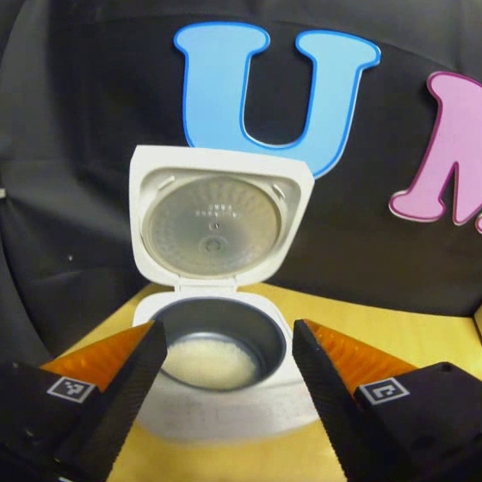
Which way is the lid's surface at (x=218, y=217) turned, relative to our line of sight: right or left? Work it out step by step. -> Normal (right, down, forward): x=0.20, y=0.64, z=-0.74
Result: right
